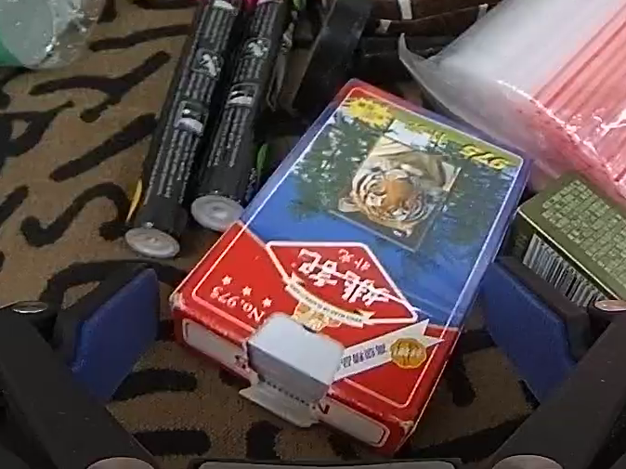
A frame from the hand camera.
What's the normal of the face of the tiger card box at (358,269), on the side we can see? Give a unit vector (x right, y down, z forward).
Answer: [0.07, -0.57, -0.82]
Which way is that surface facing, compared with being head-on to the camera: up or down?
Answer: up
